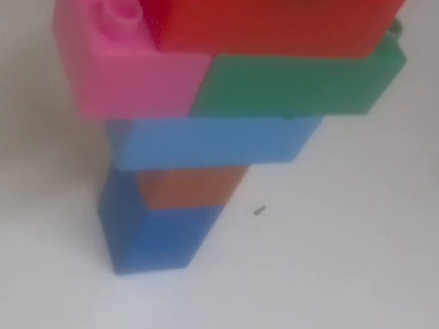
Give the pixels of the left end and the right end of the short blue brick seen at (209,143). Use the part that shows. (105,145) and (319,141)
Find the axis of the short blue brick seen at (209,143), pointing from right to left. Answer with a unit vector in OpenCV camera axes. [-0.83, 0.01, -0.55]
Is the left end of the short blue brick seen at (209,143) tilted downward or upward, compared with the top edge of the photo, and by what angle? 1 degree down
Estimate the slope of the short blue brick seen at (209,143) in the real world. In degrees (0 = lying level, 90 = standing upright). 2 degrees
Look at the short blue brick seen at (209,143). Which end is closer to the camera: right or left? Left
